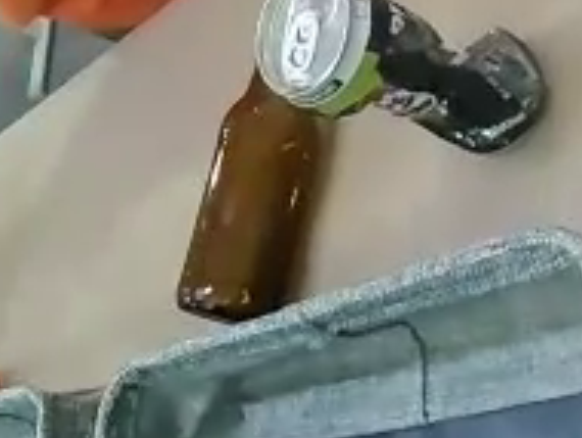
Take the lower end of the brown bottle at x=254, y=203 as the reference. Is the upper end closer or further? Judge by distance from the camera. further
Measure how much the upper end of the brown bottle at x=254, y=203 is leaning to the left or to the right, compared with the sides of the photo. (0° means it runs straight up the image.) 12° right
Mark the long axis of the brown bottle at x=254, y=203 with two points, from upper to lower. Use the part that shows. x=279, y=83 and x=227, y=323
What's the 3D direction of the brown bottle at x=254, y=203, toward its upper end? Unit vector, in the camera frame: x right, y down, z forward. x=0.21, y=-0.96, z=0.18
